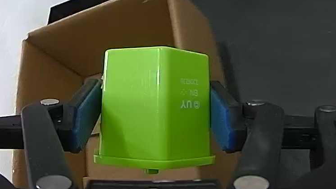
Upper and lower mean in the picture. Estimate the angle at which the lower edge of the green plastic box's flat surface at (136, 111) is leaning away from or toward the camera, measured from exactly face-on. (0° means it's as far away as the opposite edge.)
toward by 5 deg
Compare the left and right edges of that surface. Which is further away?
left
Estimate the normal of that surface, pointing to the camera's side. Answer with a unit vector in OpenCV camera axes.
[-0.40, -0.12, -0.91]
